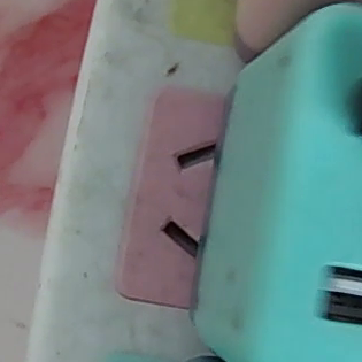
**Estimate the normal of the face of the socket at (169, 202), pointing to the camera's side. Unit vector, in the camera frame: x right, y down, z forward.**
x=0.02, y=-0.08, z=-1.00

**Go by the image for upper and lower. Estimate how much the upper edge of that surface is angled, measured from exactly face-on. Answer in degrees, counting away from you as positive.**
3

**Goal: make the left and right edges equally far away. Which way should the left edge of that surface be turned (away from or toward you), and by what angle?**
0 deg

